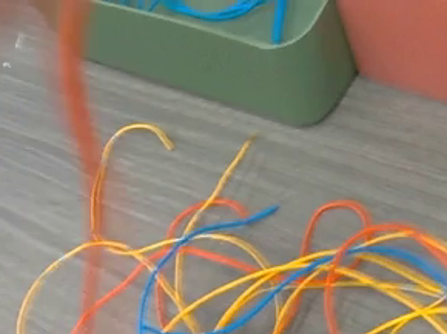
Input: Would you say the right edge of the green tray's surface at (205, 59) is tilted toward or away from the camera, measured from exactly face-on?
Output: Toward
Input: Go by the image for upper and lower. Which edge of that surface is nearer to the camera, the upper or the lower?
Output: Upper
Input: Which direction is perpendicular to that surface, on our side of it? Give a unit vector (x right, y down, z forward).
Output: [-0.50, 0.81, -0.30]
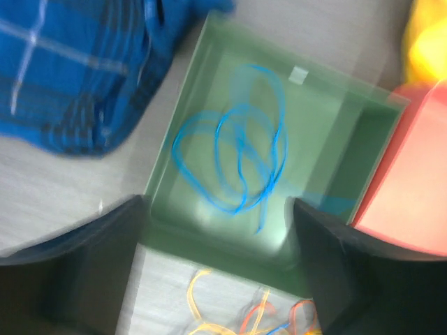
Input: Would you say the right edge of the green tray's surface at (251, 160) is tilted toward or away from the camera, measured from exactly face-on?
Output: Away
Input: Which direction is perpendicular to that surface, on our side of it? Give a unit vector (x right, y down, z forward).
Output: [0.08, 0.12, -0.99]
